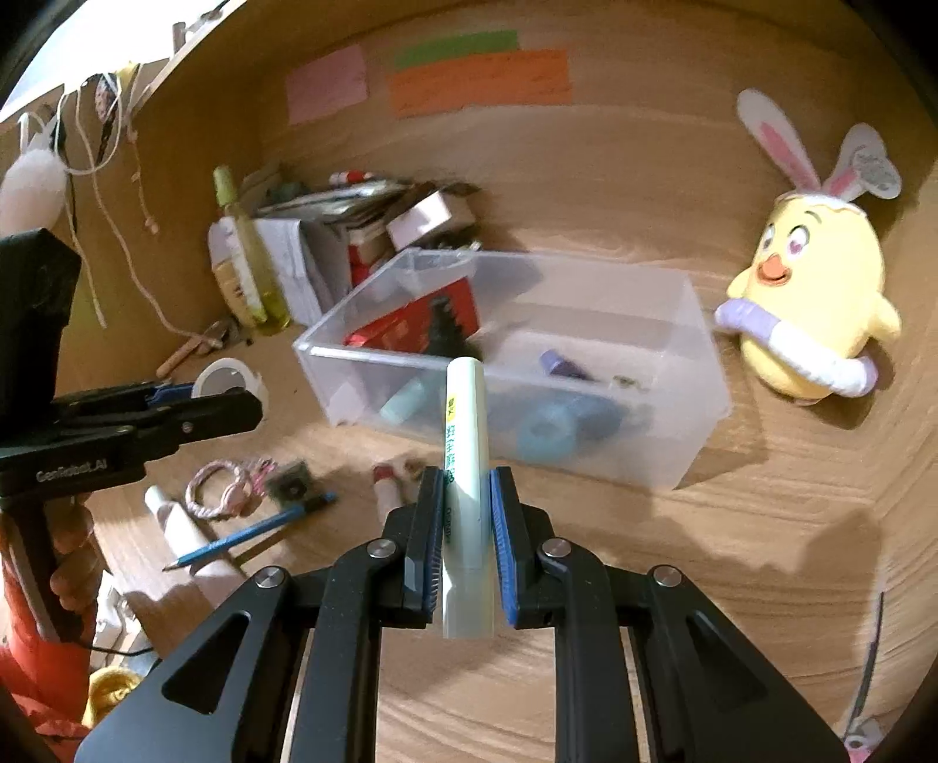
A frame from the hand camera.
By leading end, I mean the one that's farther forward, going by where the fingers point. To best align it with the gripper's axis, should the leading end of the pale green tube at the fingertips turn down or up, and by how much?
turn it down by 38°
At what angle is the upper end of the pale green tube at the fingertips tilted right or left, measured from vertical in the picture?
left by 1°
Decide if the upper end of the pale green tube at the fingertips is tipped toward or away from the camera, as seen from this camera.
away
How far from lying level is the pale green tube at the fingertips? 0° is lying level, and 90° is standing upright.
11°
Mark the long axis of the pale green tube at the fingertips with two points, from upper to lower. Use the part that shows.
<465, 357> and <471, 638>
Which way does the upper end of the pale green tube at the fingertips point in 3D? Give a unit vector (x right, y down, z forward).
x=-0.02, y=-0.78, z=0.63
